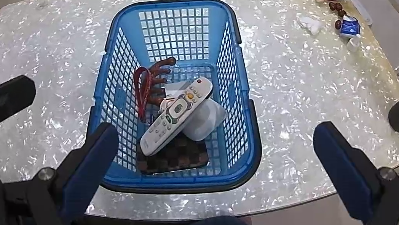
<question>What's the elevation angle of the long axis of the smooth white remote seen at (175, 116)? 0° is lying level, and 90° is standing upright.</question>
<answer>19 degrees.</answer>
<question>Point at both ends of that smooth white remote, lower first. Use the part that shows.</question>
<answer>(141, 152) and (209, 80)</answer>
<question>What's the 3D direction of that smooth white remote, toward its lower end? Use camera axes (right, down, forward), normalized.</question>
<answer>(-0.68, 0.74, 0.04)</answer>
